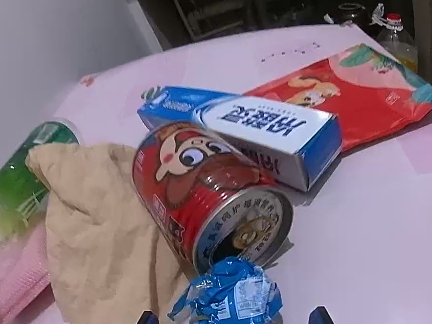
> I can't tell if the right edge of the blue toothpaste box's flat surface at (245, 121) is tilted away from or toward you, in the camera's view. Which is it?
toward
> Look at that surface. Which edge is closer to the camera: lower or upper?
lower
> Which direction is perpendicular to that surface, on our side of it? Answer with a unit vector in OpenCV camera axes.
[-0.39, -0.71, -0.59]
